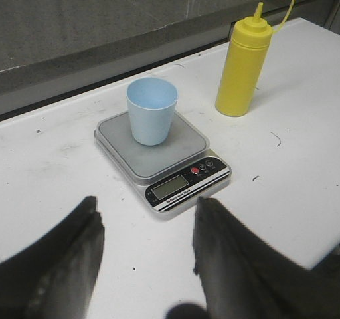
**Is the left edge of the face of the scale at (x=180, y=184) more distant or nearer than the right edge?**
nearer

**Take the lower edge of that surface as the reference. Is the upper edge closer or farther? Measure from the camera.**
farther

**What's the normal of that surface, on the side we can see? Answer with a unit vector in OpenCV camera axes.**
[0.16, -0.62, -0.77]

